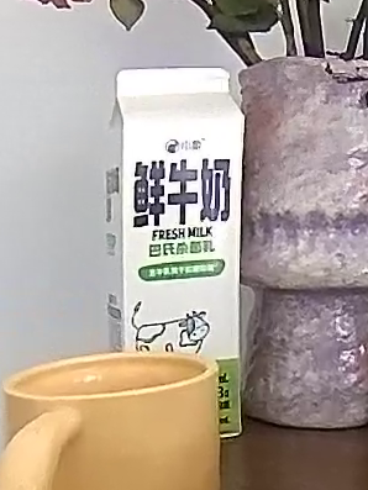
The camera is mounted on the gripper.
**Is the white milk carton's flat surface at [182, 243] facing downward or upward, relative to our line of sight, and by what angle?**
down by 2°

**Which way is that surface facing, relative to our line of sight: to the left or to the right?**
right

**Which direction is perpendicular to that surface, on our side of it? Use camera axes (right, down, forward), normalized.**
x=0.22, y=0.03, z=-0.98

